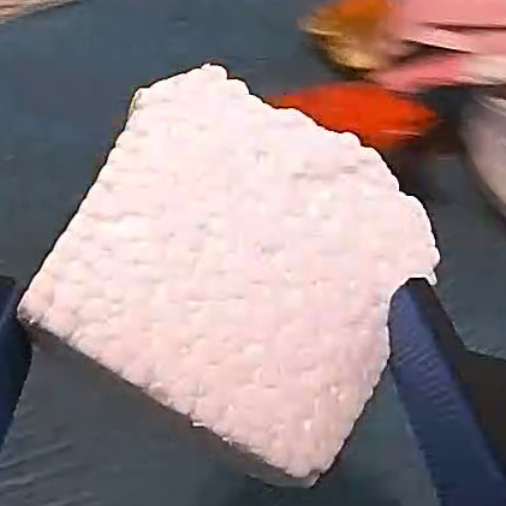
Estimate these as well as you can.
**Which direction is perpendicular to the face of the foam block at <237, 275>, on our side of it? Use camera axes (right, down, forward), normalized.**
x=0.20, y=-0.37, z=-0.91

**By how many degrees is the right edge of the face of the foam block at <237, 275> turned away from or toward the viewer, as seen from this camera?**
away from the viewer by 11 deg

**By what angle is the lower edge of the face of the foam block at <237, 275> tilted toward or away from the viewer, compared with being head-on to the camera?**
toward the viewer by 20 deg

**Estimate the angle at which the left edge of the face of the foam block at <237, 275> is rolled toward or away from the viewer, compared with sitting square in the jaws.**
toward the viewer by 7 deg

